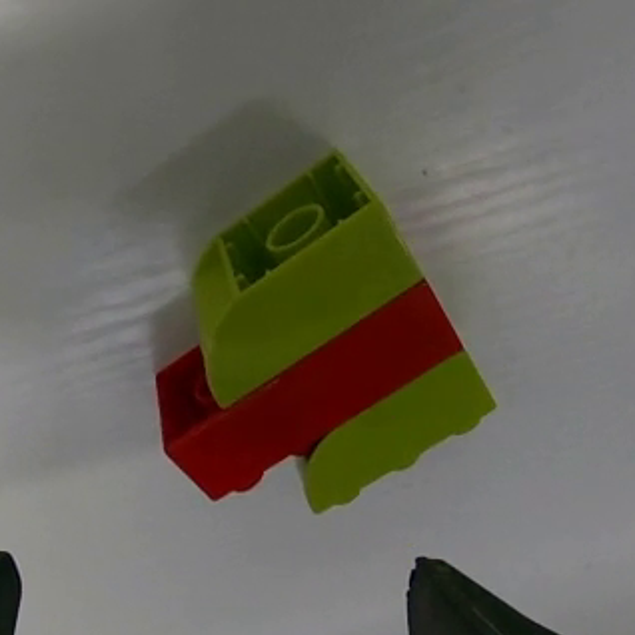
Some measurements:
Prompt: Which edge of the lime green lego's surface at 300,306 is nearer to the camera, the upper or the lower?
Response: upper

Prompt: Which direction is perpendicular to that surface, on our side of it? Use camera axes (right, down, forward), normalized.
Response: [0.20, 0.44, -0.88]

